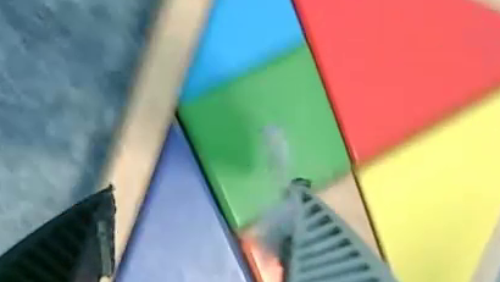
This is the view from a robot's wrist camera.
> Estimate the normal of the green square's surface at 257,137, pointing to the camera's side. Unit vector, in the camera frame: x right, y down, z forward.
[0.39, 0.22, -0.89]
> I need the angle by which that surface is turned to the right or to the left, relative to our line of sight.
24° right
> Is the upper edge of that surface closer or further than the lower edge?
closer
